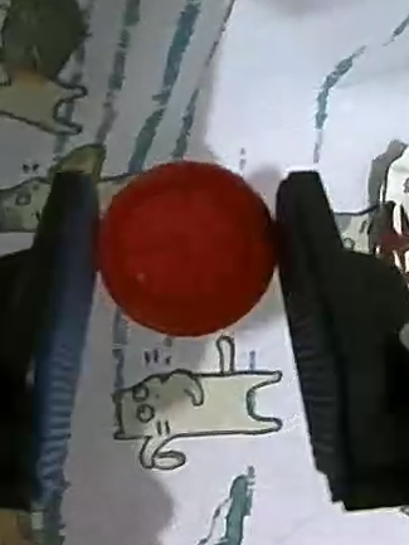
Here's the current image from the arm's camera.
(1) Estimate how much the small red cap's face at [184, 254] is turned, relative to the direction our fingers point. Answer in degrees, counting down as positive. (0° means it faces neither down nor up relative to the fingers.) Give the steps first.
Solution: Normal (right, down, forward): x=0.09, y=0.20, z=-0.98
Fingers: x=-0.03, y=-0.59, z=0.81
Result: -24
